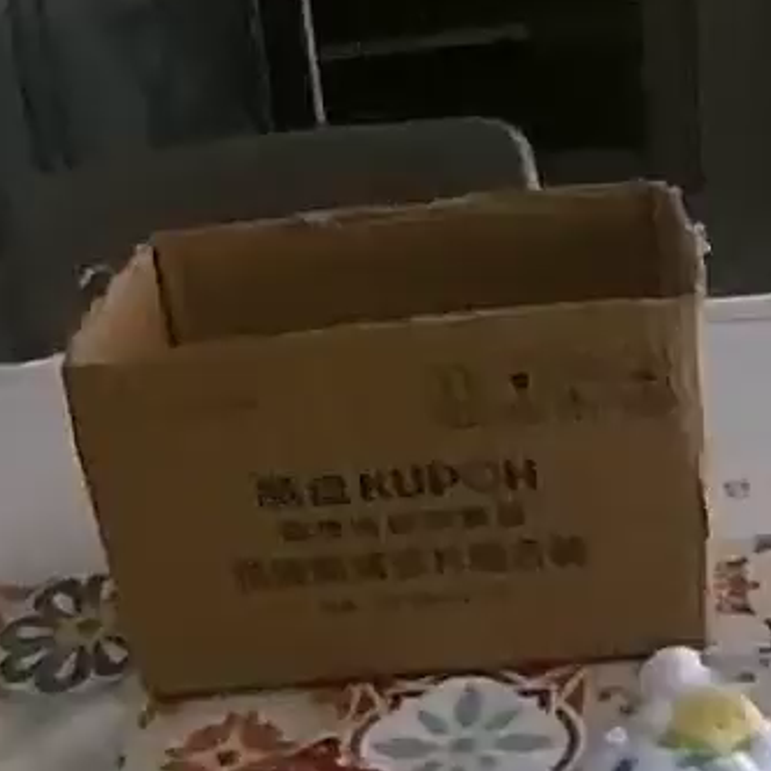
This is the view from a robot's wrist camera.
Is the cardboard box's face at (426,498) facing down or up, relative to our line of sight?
down
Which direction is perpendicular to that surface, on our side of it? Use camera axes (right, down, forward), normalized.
x=-0.10, y=0.44, z=-0.89
